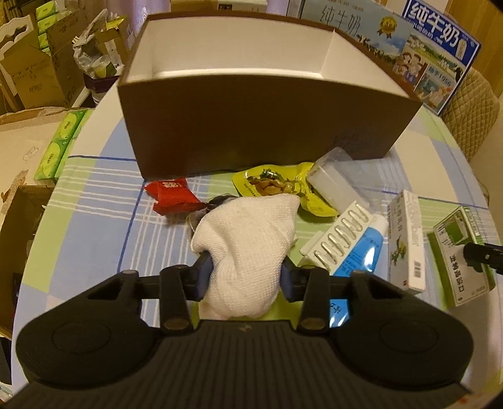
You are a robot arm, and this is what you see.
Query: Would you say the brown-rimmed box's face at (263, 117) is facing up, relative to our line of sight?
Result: No.
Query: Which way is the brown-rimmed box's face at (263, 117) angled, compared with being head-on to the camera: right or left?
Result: Right.
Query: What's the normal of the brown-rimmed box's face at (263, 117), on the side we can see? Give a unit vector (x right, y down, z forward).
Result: [0.24, 0.85, -0.46]
